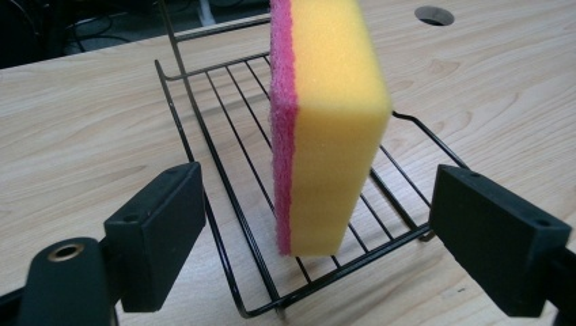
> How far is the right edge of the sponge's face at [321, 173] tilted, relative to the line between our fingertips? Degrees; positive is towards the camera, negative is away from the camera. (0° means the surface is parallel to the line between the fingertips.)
1
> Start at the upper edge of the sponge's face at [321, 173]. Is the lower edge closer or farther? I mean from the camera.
farther
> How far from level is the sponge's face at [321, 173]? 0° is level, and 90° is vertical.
88°
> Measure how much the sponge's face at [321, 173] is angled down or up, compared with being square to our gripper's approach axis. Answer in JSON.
{"direction": "down", "degrees": 36}
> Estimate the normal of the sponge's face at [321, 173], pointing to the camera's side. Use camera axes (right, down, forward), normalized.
x=-0.03, y=0.80, z=-0.60
